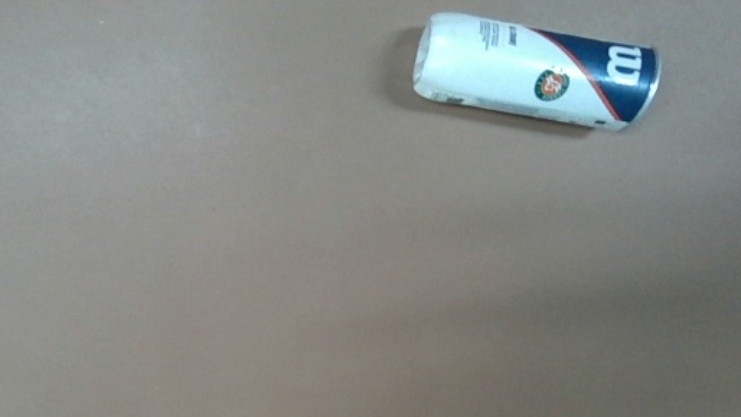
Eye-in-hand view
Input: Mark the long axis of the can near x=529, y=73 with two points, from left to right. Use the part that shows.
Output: x=417, y=50 and x=652, y=98
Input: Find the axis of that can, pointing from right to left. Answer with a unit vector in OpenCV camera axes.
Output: (-0.97, -0.21, -0.11)
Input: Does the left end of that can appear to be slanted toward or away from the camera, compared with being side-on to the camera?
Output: Toward
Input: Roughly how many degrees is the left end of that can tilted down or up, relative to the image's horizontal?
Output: Up by 11 degrees
